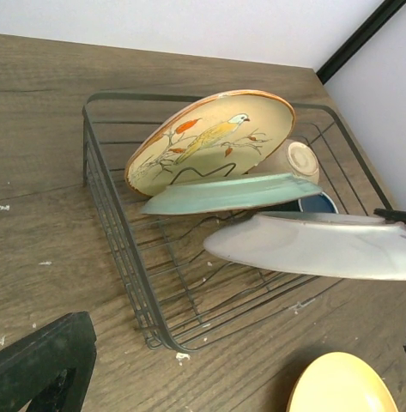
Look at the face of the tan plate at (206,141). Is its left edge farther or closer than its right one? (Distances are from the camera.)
Closer.

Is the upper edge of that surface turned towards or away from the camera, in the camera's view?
Towards.

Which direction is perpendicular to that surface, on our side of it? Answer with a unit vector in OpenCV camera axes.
[0.36, 0.88, -0.32]

